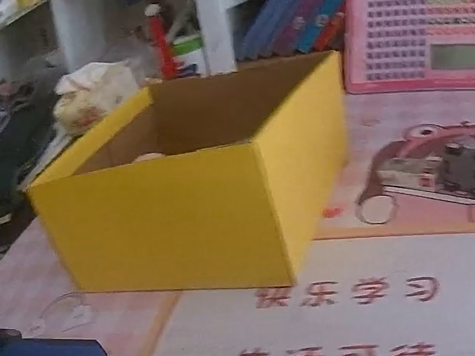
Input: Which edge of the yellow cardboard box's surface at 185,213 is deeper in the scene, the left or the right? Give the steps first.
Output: Normal (right, down, forward): (-0.35, 0.52, -0.78)
Result: left
